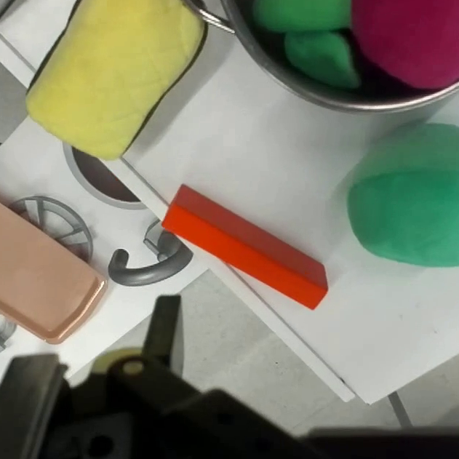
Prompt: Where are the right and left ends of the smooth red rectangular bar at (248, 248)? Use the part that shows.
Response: (327, 292) and (170, 205)

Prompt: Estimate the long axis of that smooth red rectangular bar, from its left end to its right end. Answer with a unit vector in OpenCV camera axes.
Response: (0.87, 0.48, 0.11)

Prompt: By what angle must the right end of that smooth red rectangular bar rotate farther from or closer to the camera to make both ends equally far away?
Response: Turn it closer to the camera by 9°.

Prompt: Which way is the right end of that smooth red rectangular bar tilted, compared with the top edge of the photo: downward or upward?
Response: Down.

